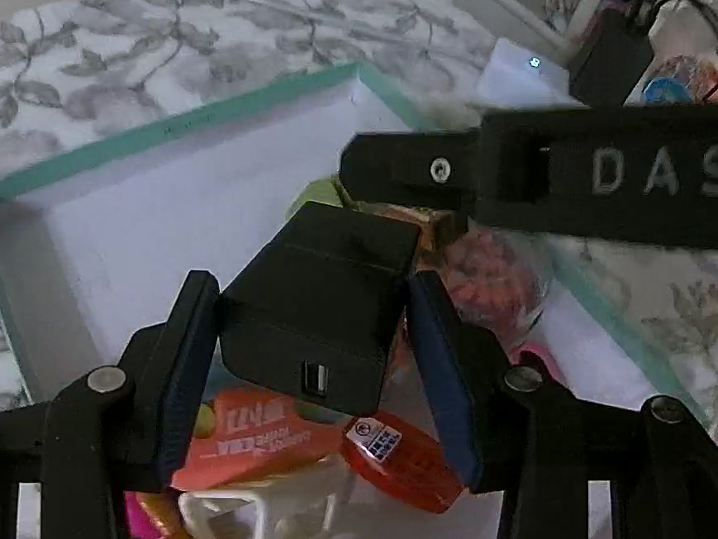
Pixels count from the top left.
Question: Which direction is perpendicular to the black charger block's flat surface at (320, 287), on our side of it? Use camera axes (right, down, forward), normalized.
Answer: [0.13, -0.57, -0.81]

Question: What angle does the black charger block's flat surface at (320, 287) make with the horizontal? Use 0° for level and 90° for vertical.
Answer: 8°

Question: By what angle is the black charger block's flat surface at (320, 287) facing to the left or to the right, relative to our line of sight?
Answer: to the right by 5°

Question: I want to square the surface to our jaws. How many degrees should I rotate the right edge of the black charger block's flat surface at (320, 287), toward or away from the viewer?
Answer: turn it toward the viewer by 2°

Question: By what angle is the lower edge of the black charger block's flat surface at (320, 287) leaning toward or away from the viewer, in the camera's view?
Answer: toward the viewer by 33°

